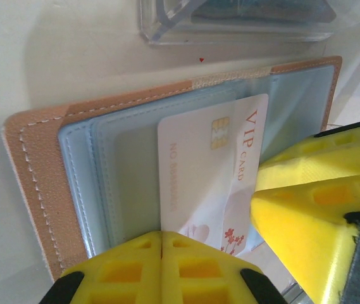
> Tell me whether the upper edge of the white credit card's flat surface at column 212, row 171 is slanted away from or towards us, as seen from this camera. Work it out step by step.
Normal (right, down, forward): [0.61, 0.31, -0.73]
Result: towards us
